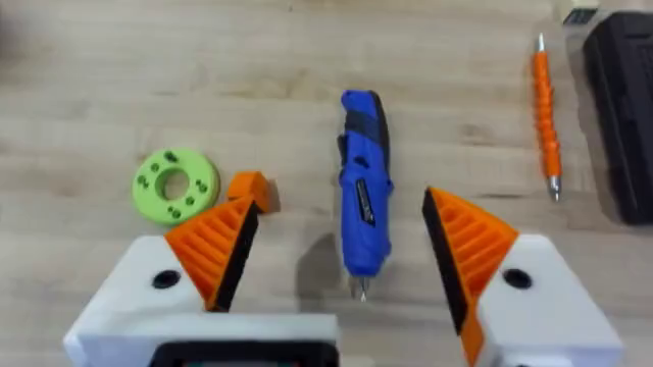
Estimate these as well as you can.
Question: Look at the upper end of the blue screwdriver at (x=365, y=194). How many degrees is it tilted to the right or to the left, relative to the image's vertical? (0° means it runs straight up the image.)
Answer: left by 1°

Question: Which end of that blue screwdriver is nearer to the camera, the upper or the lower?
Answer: lower

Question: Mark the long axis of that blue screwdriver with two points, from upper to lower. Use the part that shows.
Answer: (x=364, y=89) and (x=366, y=301)

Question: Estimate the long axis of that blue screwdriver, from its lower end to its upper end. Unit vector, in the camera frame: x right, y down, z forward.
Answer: (0.02, -0.95, 0.30)

